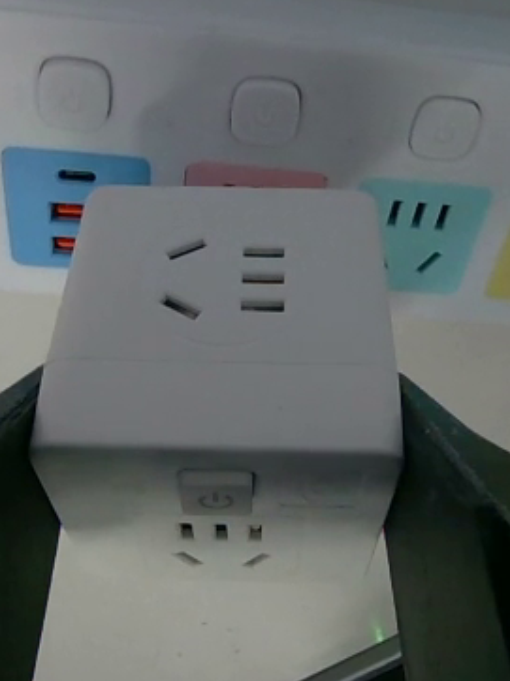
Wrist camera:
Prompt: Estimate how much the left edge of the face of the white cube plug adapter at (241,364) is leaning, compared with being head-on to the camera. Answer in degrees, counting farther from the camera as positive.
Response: 1

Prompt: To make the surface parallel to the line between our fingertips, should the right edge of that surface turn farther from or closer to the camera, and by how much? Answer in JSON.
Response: {"turn": "closer", "degrees": 1}

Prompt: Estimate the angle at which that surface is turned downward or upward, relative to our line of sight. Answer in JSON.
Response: {"direction": "up", "degrees": 31}

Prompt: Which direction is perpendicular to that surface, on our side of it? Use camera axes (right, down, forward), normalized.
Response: x=0.01, y=-0.55, z=-0.84

